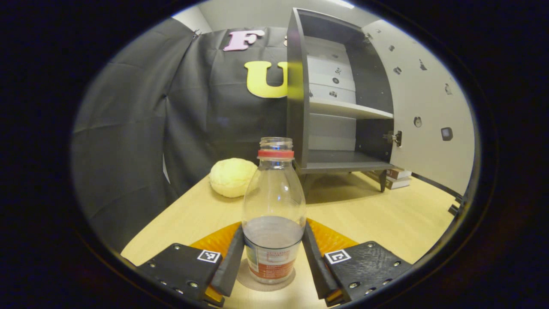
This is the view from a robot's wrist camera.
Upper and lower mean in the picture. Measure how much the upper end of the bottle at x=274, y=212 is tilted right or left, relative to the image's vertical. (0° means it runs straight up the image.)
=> Right by 3°
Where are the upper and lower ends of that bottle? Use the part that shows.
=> x=278, y=137 and x=270, y=283
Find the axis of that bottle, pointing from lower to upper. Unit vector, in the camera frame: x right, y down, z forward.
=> x=0.04, y=-0.99, z=0.14
